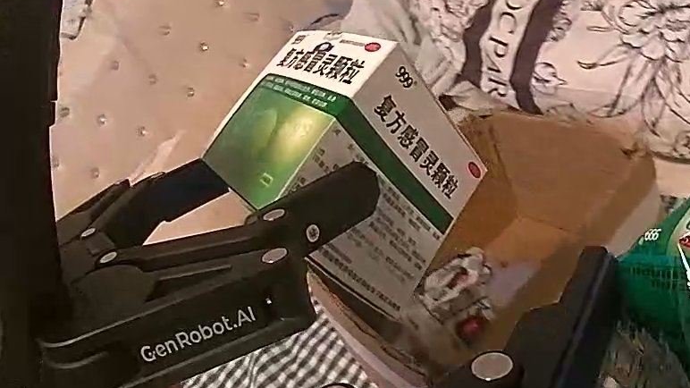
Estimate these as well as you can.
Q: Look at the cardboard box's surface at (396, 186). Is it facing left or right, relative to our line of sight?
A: Right
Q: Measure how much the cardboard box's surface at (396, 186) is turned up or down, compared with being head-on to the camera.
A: 17 deg down
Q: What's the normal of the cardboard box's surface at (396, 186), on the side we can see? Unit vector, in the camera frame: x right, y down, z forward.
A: [0.54, 0.25, -0.81]
